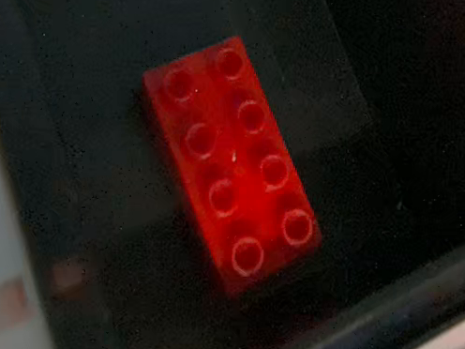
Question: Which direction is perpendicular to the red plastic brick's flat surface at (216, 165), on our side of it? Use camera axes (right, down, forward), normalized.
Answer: [0.10, -0.07, -0.99]

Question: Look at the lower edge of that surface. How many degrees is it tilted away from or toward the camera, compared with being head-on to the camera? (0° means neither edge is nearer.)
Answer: Toward the camera by 5 deg.

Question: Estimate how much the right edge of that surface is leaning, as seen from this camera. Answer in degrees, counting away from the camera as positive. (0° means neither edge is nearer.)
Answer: 4

